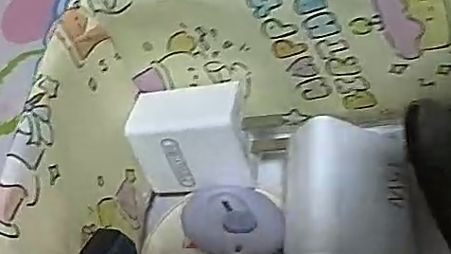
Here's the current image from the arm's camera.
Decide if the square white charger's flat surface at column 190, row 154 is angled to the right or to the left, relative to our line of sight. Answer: left
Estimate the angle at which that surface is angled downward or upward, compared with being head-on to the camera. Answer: down by 43°
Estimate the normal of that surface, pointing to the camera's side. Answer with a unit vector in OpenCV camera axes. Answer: x=-0.17, y=0.63, z=-0.76
